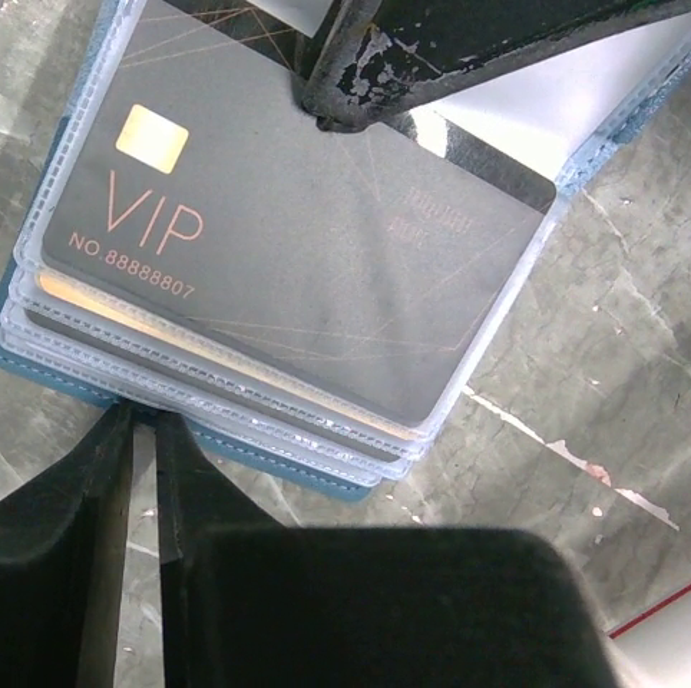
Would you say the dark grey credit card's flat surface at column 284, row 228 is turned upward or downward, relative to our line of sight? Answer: down
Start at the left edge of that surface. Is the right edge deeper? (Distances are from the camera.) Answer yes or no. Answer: yes
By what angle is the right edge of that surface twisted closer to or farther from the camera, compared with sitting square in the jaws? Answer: 5 deg farther
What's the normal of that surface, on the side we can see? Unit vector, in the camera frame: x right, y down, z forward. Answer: (0.34, 0.31, -0.89)
